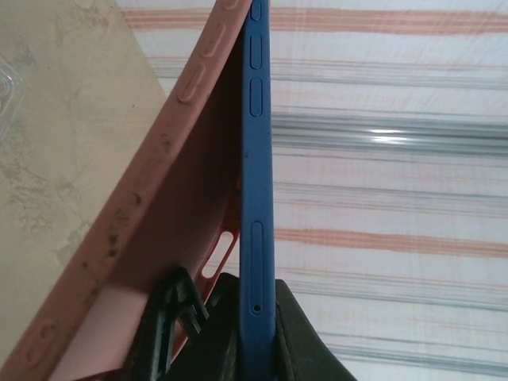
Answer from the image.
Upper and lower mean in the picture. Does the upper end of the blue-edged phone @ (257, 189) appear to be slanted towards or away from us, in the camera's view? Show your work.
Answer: Ends: upper (255, 0); lower (258, 380)
Axis, lower to upper (right, down, forward): (0.00, -0.97, 0.26)
Result: Away from us
